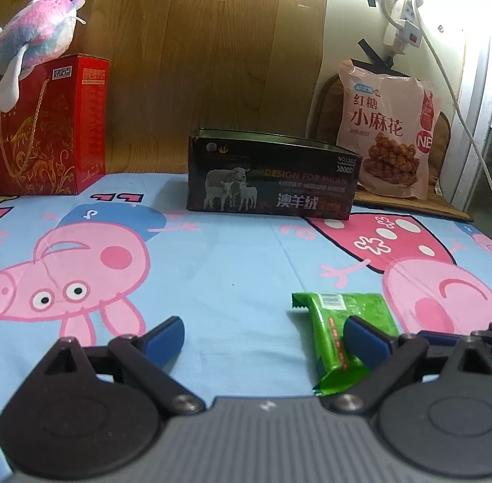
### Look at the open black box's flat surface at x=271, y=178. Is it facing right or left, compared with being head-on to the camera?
Right.

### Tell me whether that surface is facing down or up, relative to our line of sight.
Down.

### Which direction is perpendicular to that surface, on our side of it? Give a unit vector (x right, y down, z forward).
(0.11, 0.46, -0.88)

